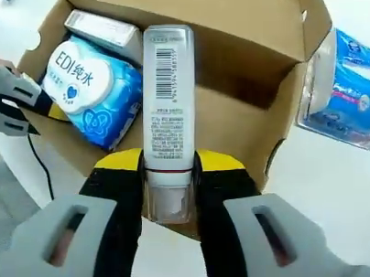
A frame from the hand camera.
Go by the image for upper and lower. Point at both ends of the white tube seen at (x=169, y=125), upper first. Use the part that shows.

(x=168, y=25) and (x=169, y=222)

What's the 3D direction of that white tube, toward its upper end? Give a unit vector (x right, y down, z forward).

x=0.00, y=-0.96, z=-0.28

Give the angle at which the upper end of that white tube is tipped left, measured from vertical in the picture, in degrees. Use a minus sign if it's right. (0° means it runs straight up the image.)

0

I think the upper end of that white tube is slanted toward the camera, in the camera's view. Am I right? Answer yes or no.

yes

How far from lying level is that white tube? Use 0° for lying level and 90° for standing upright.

18°

